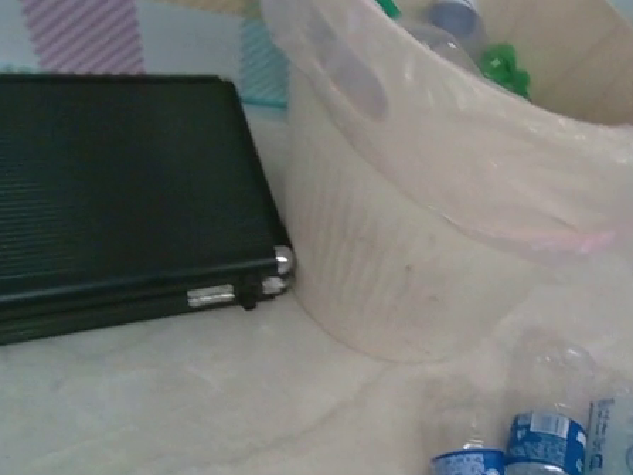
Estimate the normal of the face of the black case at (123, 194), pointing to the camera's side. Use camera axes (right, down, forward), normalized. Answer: (0.15, -0.58, -0.80)
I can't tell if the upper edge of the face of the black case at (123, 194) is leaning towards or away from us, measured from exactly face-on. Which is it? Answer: away from us
